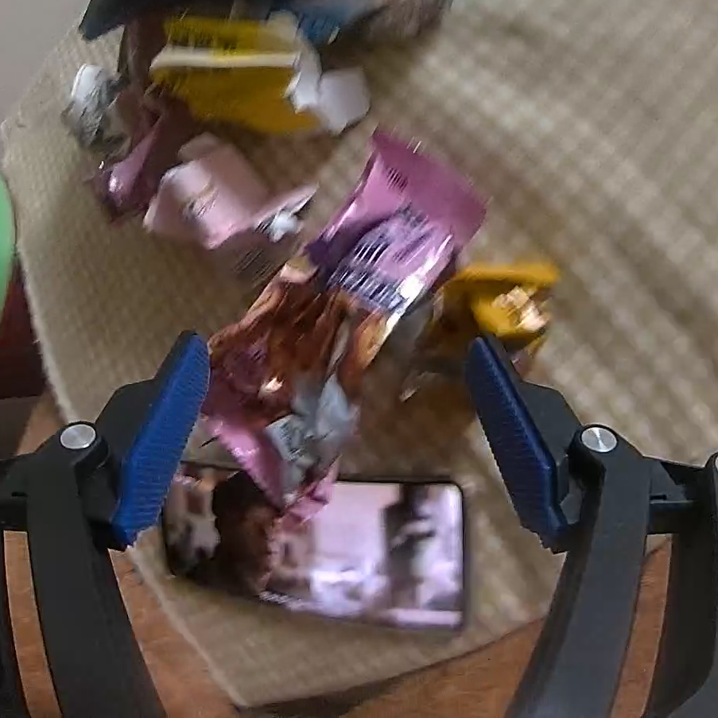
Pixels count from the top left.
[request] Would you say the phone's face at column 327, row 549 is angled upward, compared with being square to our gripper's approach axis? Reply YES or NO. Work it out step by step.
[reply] Normal (right, down, forward): x=-0.38, y=-0.01, z=-0.93
Fingers: x=-0.04, y=-0.51, z=0.86
Result: YES
